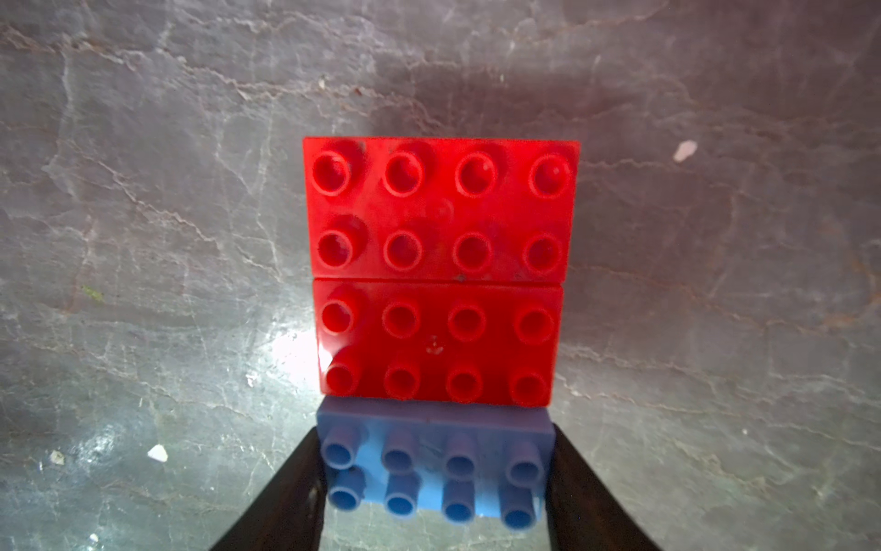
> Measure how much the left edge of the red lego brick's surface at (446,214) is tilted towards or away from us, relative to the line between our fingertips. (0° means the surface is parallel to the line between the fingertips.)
Away from us by 4 degrees.
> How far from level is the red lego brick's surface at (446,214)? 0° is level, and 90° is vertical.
3 degrees.
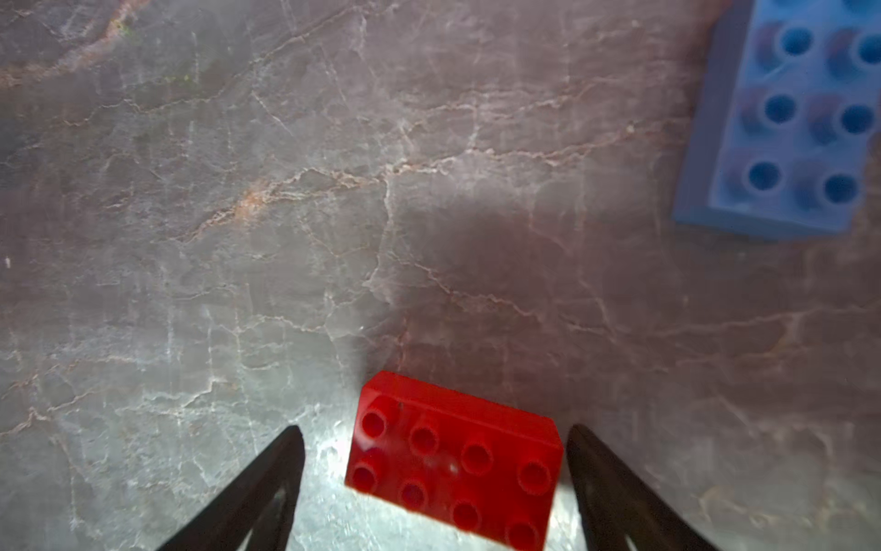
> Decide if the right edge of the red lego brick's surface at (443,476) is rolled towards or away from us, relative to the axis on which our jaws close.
Towards us.
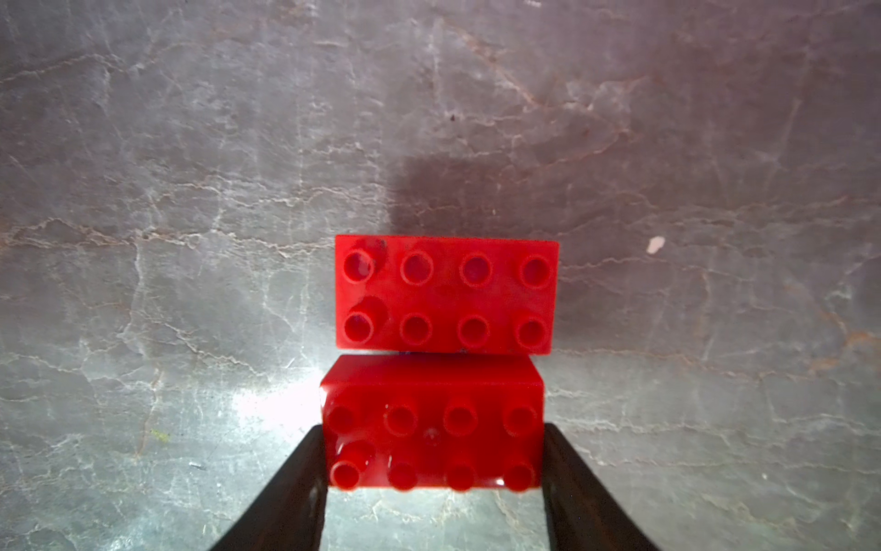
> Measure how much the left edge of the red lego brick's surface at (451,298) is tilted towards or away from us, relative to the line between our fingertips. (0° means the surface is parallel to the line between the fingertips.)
Away from us by 1 degree.
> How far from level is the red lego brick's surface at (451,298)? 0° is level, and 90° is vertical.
3 degrees.
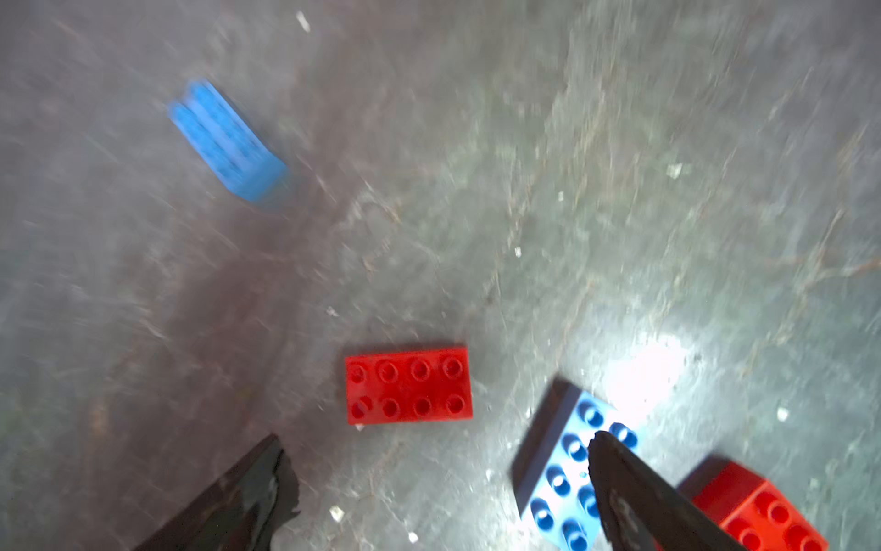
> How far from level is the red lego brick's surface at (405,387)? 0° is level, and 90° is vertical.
2 degrees.
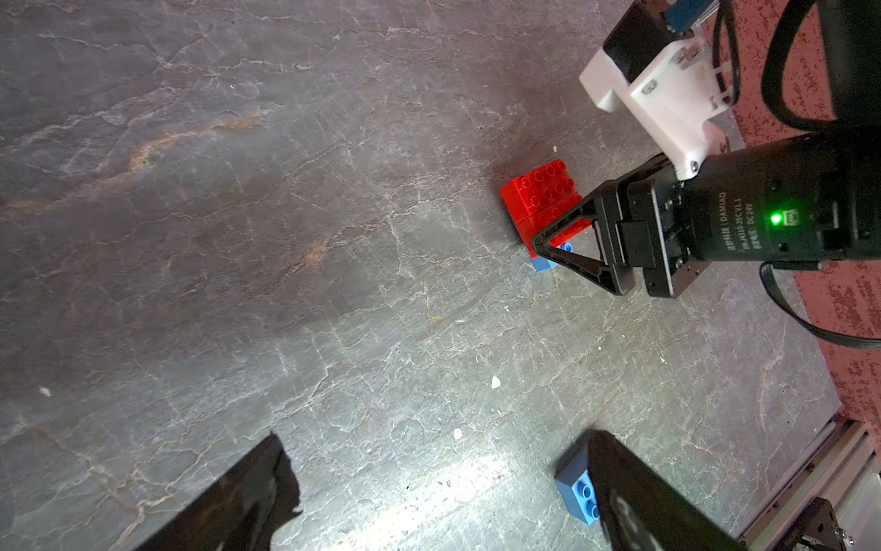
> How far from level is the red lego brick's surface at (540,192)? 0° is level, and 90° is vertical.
8 degrees.
